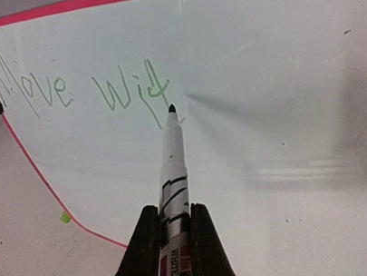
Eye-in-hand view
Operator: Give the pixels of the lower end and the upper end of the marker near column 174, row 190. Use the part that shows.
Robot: column 176, row 275 and column 173, row 104
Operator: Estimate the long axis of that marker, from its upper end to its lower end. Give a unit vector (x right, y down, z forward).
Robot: x=0.04, y=0.60, z=-0.80
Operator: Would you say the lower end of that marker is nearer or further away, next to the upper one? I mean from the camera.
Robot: nearer
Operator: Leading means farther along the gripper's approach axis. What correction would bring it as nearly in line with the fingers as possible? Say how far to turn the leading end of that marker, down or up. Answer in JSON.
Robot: {"turn": "up", "degrees": 4}
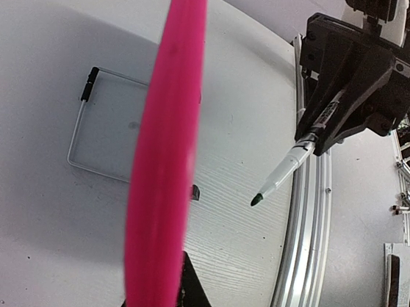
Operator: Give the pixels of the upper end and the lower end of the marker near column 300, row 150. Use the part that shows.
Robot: column 345, row 89 and column 252, row 206
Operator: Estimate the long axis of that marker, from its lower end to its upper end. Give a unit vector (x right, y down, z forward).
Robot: x=0.71, y=-0.61, z=0.35
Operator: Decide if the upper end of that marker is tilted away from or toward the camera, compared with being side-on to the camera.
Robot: away
